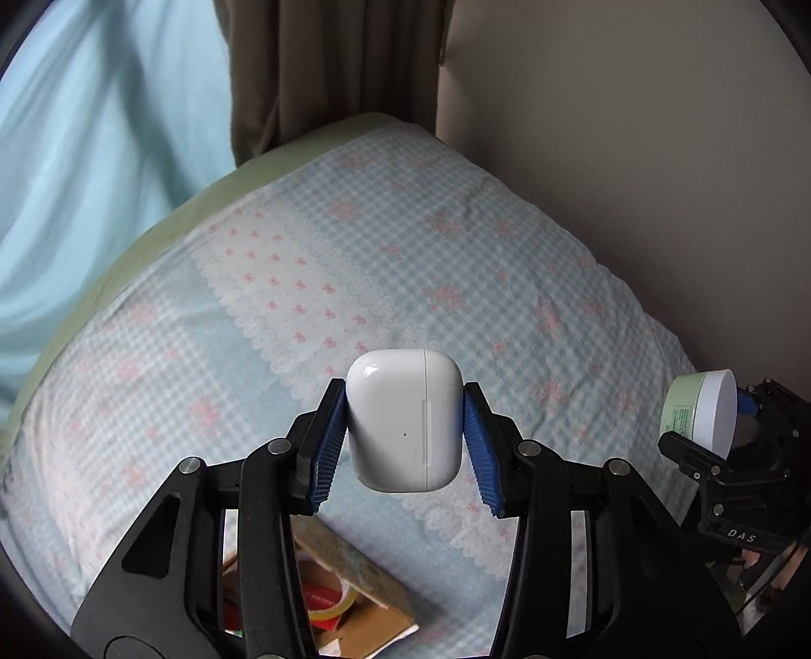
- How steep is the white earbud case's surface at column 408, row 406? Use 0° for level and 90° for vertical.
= 7 degrees.
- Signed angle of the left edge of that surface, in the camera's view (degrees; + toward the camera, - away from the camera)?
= 4
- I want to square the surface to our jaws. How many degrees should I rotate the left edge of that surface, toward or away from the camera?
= Turn it 2 degrees away from the camera.
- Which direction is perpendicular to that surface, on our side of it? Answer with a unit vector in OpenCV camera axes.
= (0.05, -0.24, -0.97)
